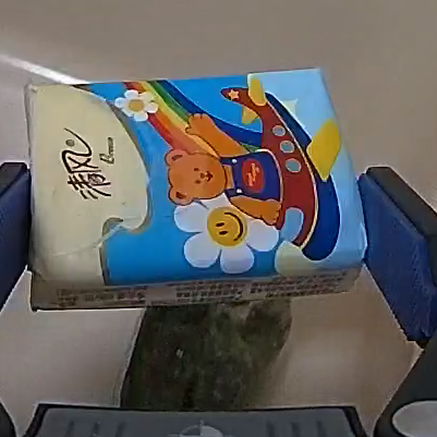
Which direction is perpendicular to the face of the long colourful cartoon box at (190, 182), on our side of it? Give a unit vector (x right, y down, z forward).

x=0.10, y=-0.41, z=-0.91

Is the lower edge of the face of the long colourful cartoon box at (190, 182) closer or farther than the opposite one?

Closer.

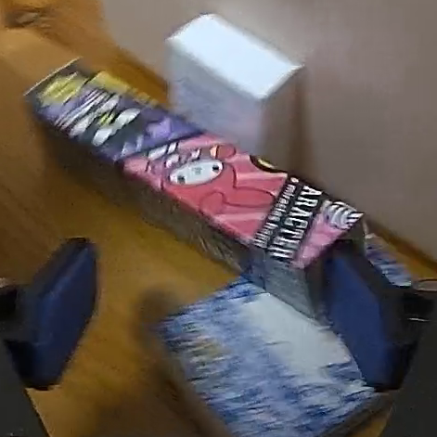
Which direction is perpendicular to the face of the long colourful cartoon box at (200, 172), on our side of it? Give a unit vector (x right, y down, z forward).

x=-0.17, y=-0.54, z=-0.82

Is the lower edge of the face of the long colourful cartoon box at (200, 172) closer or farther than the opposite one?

Closer.

